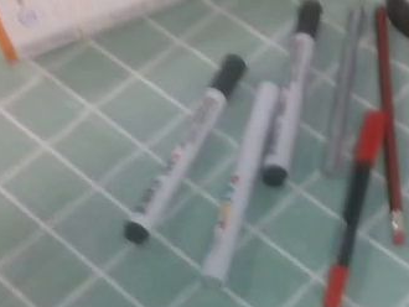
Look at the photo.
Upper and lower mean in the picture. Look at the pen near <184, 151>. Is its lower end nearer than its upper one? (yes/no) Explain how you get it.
Ends: lower <132, 241>; upper <239, 57>
Axis, upper to lower (right, down, forward): (-0.42, 0.72, -0.55)
Result: Yes.
